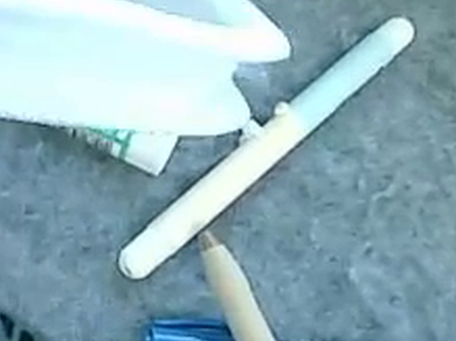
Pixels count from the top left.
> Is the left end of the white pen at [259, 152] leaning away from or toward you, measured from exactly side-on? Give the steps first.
Ends: left [123, 273]; right [408, 21]
Axis, right to left (right, down, forward): [-0.64, 0.59, -0.49]
Result: toward me
